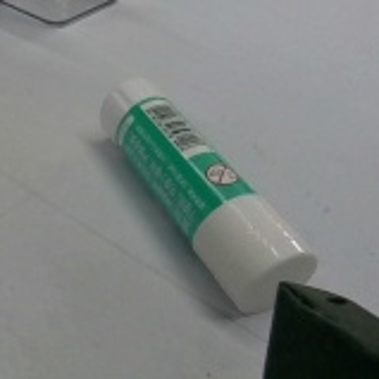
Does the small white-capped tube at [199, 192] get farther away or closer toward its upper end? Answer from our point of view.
farther away
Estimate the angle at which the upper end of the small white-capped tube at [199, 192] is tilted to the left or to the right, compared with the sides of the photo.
40° left
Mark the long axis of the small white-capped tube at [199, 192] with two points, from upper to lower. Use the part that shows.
[114, 91] and [285, 295]
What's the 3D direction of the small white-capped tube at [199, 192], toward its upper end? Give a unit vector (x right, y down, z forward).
x=-0.52, y=-0.64, z=0.57
